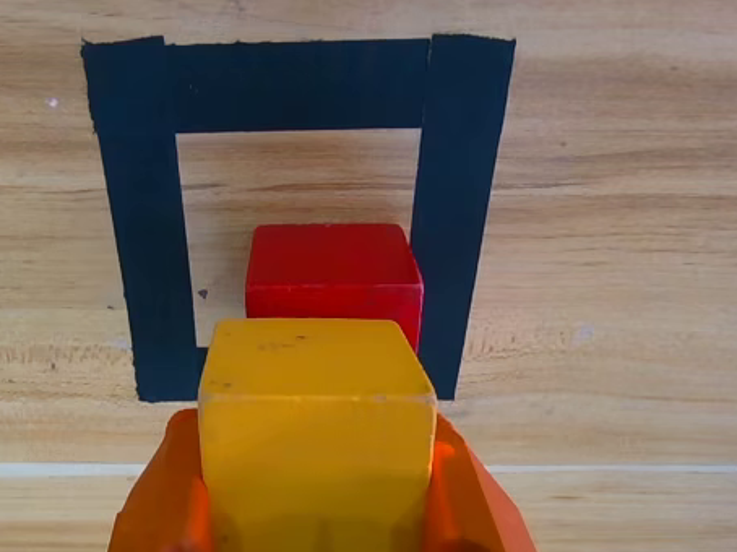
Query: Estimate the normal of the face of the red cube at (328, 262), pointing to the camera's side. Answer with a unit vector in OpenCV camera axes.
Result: x=0.03, y=-0.93, z=-0.37
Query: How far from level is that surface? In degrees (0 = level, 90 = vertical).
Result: 88 deg
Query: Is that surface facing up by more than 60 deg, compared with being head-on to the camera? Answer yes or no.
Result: yes
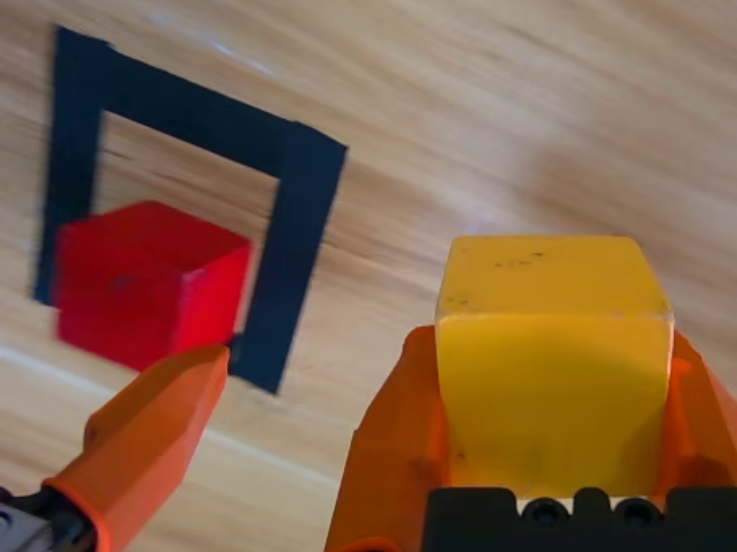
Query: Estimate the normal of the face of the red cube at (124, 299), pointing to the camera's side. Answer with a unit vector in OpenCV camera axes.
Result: x=-0.32, y=0.33, z=-0.89
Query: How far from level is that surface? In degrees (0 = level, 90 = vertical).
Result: 1 deg
